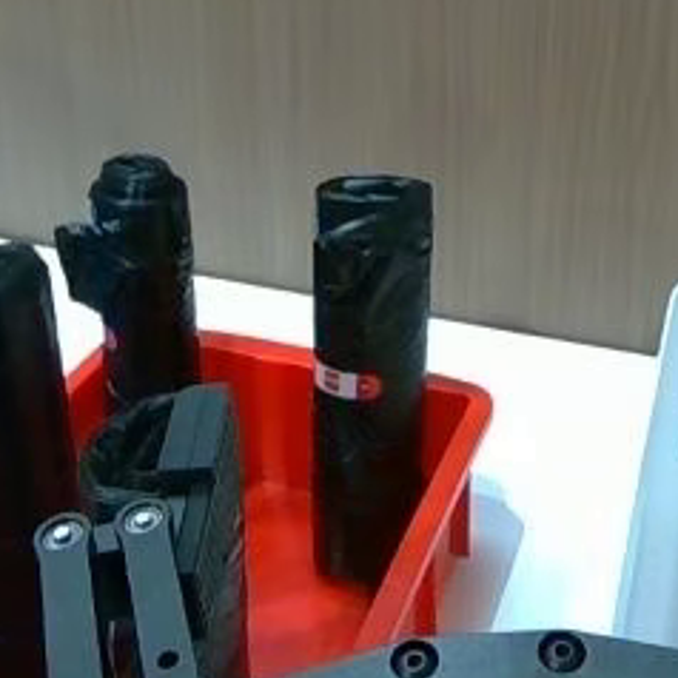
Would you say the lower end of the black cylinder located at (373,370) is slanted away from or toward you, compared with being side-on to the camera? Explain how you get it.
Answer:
Ends: lower (363,582); upper (383,177)
Axis, upper to lower (right, down, forward): [-0.03, 0.91, 0.42]
Result: away
